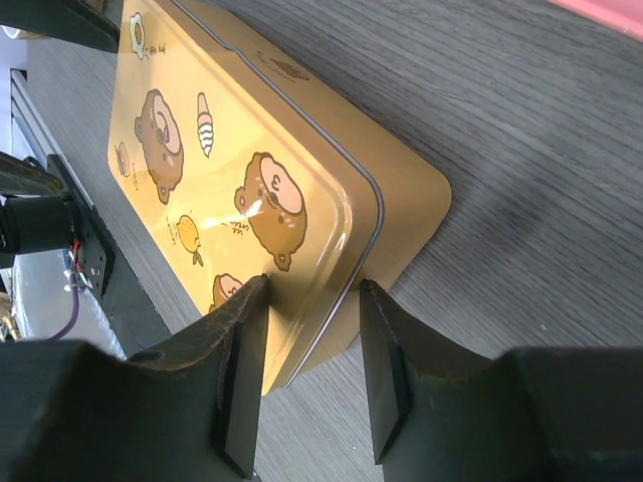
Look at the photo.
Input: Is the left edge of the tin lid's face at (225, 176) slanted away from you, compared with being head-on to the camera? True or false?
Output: true
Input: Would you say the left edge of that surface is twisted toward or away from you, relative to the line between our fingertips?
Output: away
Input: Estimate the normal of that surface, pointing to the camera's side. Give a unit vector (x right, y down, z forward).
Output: [-0.71, 0.15, -0.68]
